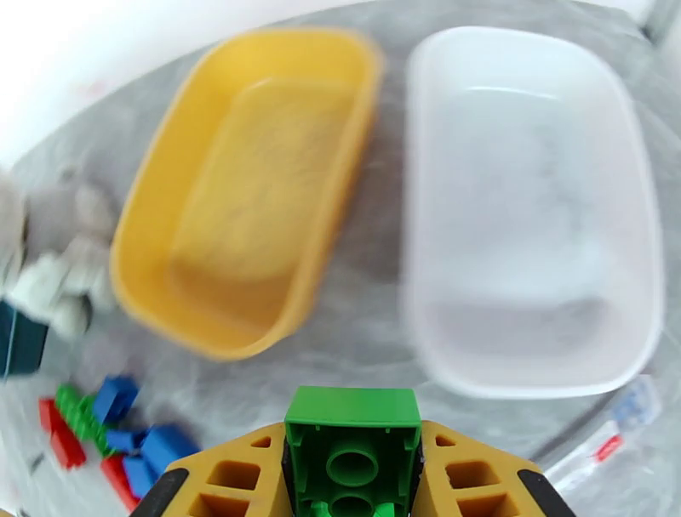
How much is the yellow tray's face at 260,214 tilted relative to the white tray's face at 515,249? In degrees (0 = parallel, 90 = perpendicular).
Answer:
0 deg
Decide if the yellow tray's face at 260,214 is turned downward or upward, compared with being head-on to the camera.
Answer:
up
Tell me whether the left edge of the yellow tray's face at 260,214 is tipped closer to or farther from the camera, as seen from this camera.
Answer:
farther
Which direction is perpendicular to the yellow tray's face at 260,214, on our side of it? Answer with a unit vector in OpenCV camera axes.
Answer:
[-0.21, -0.20, -0.96]
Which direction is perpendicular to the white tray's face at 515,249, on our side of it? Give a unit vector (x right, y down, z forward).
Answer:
[-0.21, -0.19, -0.96]
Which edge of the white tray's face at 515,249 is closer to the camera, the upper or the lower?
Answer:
lower
